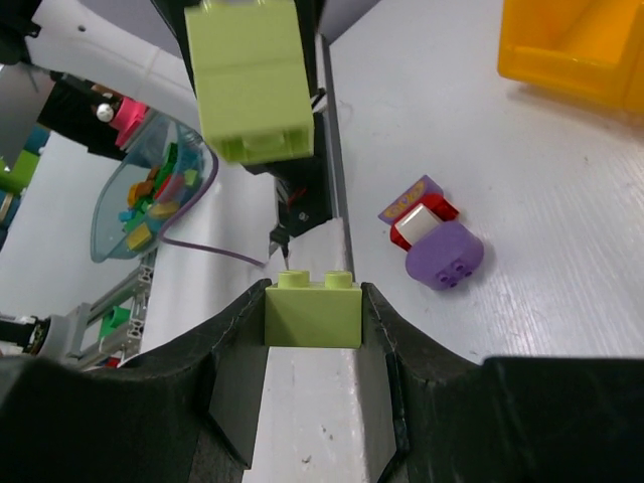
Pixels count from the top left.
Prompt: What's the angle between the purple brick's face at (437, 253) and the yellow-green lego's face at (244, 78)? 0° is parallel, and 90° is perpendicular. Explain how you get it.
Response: Normal (right, down, forward): [-0.67, -0.33, -0.66]
Other normal: [0.03, -0.05, -1.00]
Result: 49°

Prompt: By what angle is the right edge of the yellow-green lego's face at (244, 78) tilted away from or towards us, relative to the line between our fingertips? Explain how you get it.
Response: Normal (right, down, forward): [0.03, -0.05, -1.00]
Line between the fingertips: [1.00, 0.00, -0.03]
Result: away from us by 4°

